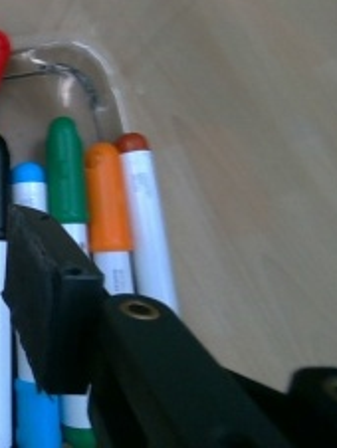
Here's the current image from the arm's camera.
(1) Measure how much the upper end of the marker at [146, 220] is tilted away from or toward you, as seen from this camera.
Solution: away by 5 degrees
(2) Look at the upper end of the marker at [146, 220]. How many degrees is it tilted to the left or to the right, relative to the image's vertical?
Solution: left by 8 degrees
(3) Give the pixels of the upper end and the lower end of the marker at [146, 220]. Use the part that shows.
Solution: [133, 132] and [158, 310]
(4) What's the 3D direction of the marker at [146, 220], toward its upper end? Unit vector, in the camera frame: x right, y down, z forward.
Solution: (-0.12, -0.99, 0.07)
